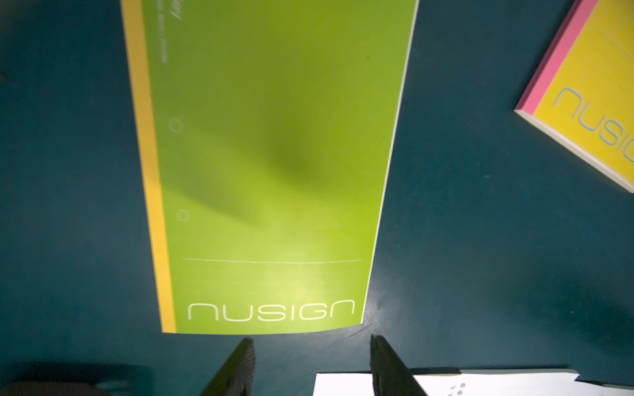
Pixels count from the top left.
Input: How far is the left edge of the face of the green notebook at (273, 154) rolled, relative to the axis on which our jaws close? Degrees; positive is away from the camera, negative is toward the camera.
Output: -8
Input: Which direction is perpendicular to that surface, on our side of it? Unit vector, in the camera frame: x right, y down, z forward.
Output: [0.16, 0.27, -0.95]
